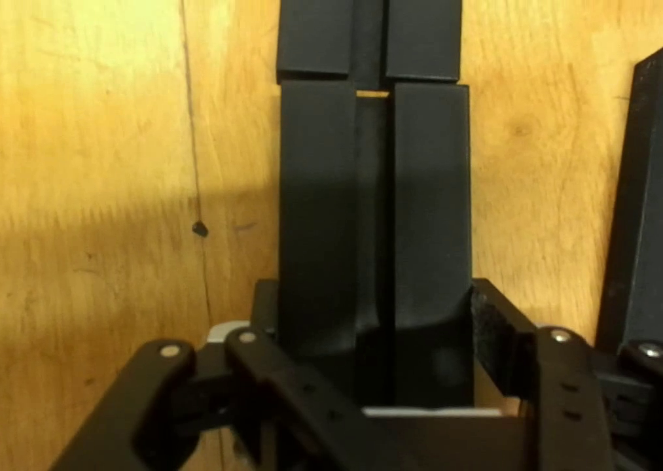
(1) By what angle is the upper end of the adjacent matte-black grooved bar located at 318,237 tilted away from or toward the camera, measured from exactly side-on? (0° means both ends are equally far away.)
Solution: 5° away
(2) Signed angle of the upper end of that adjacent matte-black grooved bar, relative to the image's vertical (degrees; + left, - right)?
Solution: 1
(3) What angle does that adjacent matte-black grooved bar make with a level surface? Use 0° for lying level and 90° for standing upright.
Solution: 0°
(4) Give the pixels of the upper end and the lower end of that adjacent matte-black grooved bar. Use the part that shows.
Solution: 314,79 and 322,395
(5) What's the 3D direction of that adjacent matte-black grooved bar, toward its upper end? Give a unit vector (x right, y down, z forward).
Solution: x=-0.03, y=-1.00, z=0.08
